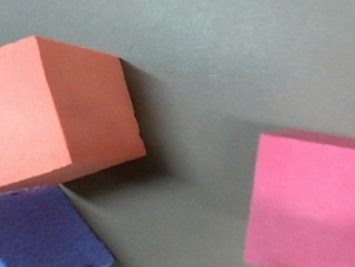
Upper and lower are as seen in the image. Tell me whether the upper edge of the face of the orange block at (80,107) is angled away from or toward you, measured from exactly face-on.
away
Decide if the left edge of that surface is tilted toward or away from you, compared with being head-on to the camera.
toward
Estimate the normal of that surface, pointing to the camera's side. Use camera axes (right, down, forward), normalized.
(0.83, -0.28, -0.48)
